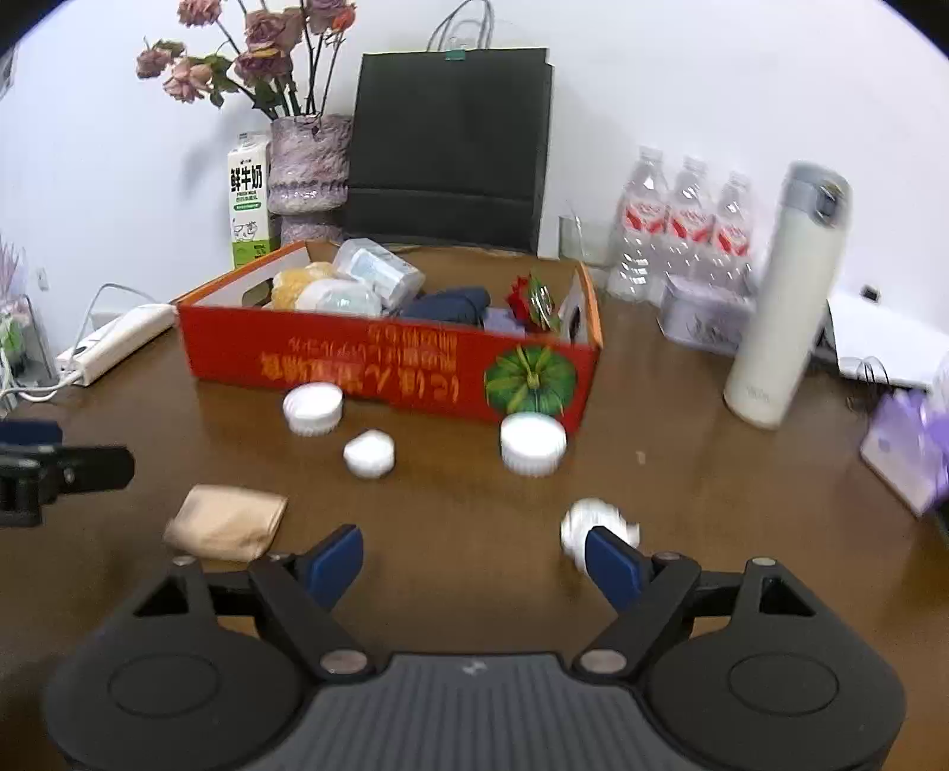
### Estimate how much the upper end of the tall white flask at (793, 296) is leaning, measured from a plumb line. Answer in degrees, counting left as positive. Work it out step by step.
Ends: upper (820, 167); lower (749, 422)
Axis, lower to upper (right, down, forward): [0.05, -0.87, -0.49]
Up: [0.07, -0.86, -0.50]
Result: 1

